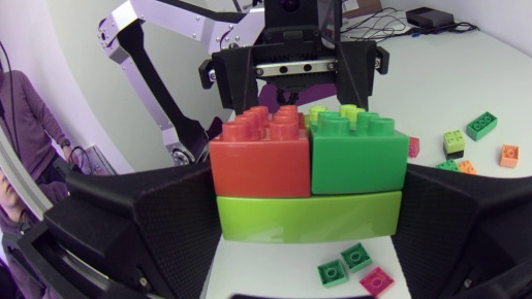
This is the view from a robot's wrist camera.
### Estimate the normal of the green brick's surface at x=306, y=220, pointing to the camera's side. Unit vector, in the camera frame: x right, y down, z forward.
x=-0.14, y=0.31, z=-0.94

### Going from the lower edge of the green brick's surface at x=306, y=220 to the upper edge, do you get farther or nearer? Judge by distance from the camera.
Nearer

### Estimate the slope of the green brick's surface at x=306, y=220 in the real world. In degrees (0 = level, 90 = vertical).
69°

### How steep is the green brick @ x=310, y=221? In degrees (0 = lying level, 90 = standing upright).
18°

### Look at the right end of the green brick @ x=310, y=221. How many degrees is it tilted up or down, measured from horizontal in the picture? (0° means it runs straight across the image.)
3° up

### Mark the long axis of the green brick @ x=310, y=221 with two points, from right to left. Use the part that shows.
x=403, y=210 and x=217, y=219

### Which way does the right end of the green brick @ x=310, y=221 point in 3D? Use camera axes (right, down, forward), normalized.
x=0.99, y=-0.03, z=-0.16

